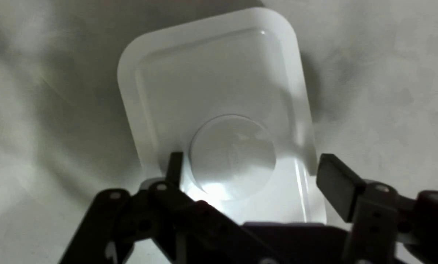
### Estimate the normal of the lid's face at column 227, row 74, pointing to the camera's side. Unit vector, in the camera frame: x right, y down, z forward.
x=0.03, y=0.27, z=-0.96

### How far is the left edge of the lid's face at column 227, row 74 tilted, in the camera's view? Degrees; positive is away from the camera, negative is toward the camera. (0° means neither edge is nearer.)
-3

